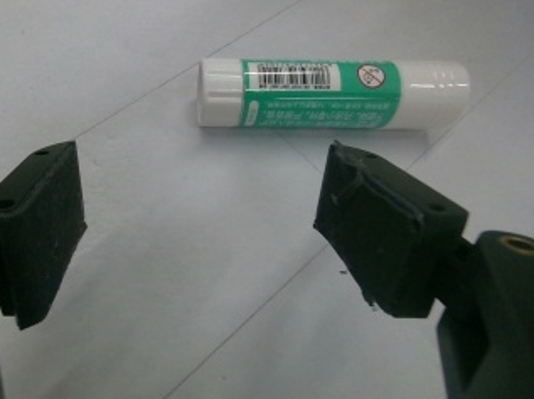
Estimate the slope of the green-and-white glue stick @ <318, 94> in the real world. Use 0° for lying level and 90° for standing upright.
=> 1 degree
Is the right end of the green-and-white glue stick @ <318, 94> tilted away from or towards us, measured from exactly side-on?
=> Away
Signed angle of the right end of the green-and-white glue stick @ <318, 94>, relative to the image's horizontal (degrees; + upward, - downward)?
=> -3
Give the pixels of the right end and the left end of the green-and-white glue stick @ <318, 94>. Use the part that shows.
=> <467, 100> and <197, 88>
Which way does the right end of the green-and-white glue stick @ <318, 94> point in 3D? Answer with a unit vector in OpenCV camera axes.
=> x=0.96, y=0.03, z=0.27
